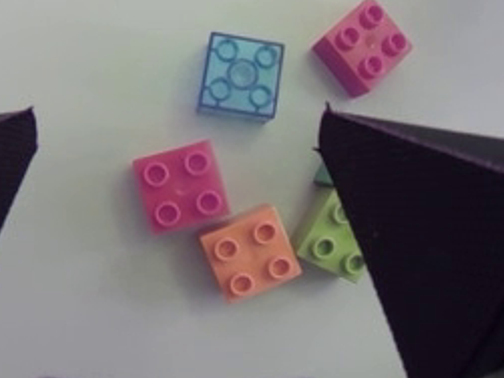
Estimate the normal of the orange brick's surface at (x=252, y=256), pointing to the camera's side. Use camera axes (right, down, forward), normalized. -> x=0.18, y=0.08, z=-0.98
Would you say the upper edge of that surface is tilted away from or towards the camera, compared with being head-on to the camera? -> Towards the camera.
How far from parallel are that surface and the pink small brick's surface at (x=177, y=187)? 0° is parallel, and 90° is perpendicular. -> 3°.
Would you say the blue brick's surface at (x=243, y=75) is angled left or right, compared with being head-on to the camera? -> Right.
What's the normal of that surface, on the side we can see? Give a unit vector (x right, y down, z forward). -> x=0.17, y=0.02, z=-0.99
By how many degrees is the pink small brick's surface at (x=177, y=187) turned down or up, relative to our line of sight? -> 2° down.
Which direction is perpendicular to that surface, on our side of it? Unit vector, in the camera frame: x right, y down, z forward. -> x=0.14, y=0.03, z=-0.99
